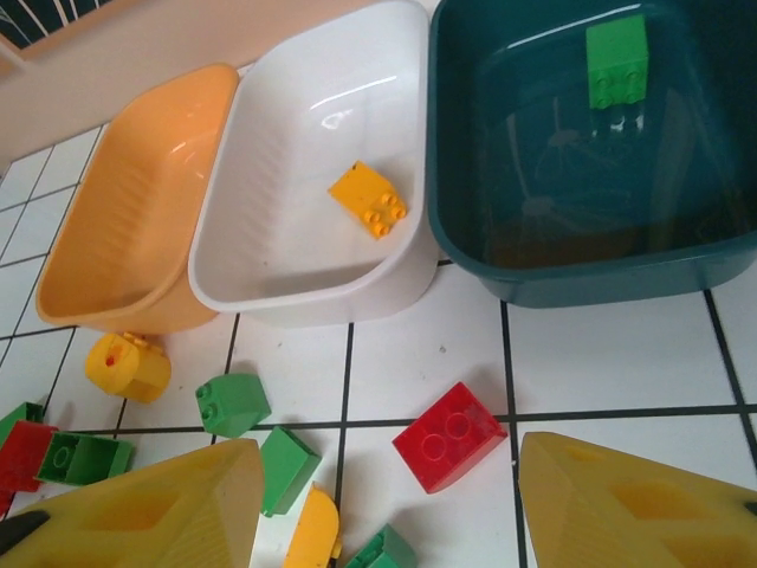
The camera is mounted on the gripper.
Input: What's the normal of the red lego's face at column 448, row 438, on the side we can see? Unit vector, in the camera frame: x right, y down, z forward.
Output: (-0.39, -0.42, -0.82)
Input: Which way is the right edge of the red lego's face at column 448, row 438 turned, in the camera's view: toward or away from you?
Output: toward
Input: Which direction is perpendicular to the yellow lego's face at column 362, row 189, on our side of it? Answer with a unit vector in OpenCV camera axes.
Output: (-0.42, -0.41, -0.81)
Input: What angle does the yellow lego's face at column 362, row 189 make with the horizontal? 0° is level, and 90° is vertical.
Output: 1°
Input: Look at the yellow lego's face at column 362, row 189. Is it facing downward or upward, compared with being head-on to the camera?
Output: up
